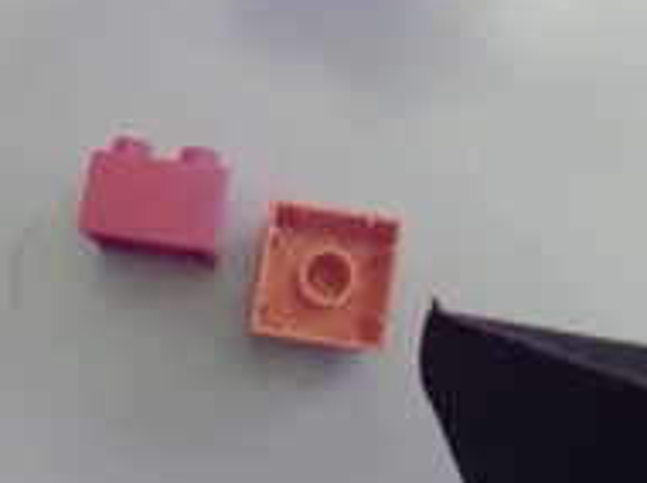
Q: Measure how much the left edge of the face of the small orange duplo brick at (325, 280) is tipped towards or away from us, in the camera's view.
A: 0°
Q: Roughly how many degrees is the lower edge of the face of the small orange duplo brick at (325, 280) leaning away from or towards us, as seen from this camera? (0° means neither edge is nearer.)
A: towards by 4°
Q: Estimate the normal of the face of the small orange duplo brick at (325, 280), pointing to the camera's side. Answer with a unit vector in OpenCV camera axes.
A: x=-0.01, y=-0.12, z=-0.99
